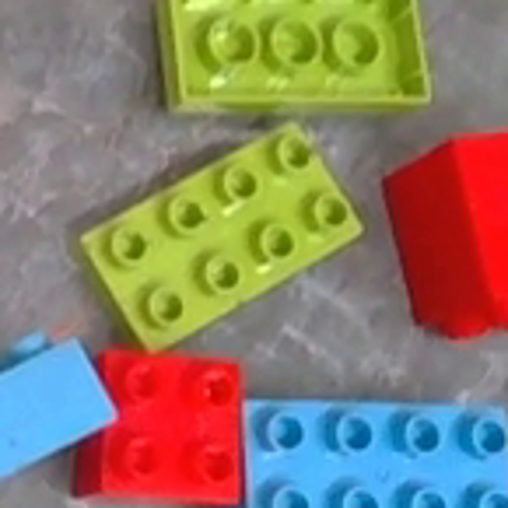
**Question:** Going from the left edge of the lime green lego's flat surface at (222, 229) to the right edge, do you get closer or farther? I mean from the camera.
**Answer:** farther

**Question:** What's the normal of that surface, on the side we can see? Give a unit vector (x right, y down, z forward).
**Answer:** x=0.39, y=-0.27, z=-0.88

